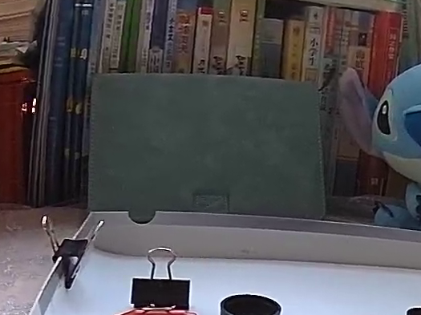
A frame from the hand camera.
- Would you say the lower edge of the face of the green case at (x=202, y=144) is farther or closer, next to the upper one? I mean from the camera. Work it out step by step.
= Normal (right, down, forward): x=0.17, y=-0.34, z=-0.93
Result: Closer
